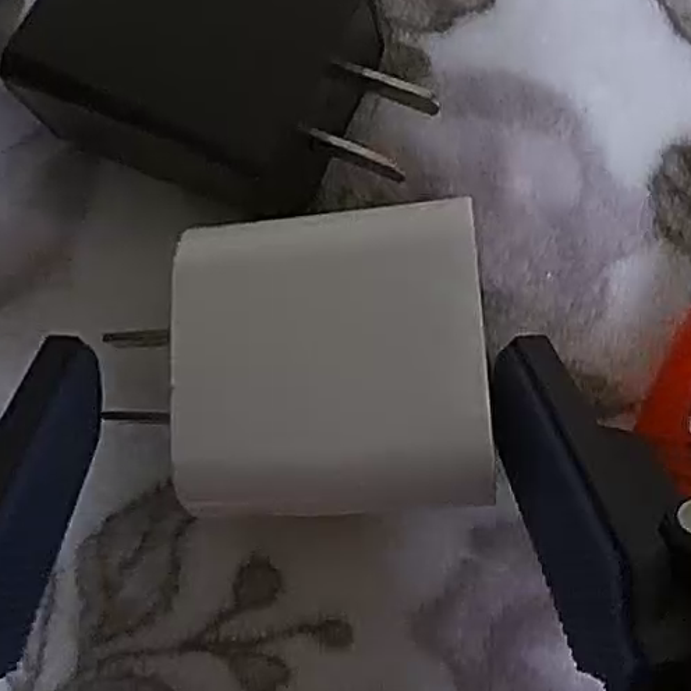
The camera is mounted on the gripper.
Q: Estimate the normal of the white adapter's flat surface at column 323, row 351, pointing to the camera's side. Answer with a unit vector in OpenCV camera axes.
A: (-0.15, -0.16, -0.98)
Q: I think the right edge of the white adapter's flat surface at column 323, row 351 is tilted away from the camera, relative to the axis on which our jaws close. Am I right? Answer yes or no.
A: No.
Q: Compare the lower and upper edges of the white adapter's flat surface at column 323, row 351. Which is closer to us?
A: Lower.
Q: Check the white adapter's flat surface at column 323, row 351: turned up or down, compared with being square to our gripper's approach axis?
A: Up.
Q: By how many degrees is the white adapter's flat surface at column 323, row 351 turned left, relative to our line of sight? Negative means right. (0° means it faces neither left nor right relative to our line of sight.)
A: 10
